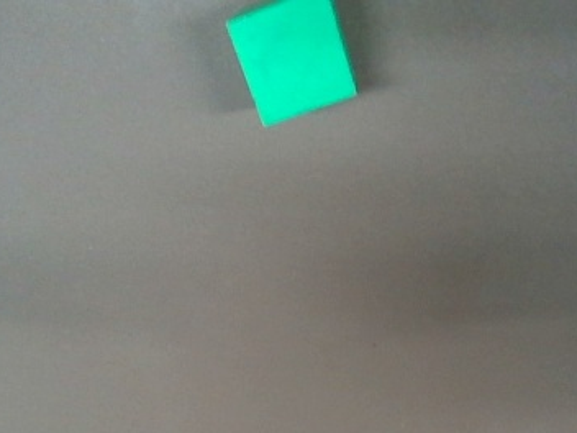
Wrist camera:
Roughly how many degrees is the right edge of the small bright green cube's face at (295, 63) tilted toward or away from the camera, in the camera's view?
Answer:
4 degrees toward the camera.
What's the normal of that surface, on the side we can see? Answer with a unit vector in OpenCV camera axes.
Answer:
(-0.09, 0.34, -0.94)
